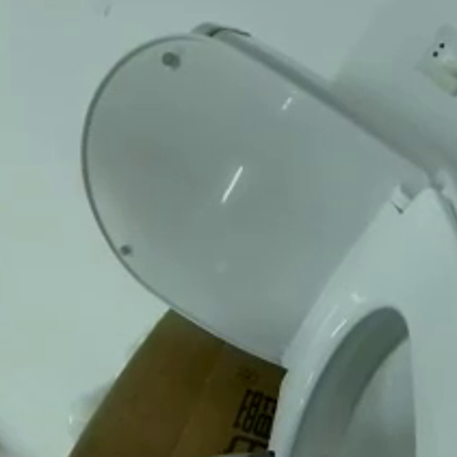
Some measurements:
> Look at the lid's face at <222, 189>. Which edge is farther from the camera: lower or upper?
lower
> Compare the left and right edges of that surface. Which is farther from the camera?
left
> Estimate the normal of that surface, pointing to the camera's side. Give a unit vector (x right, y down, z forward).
(-0.52, 0.38, -0.76)
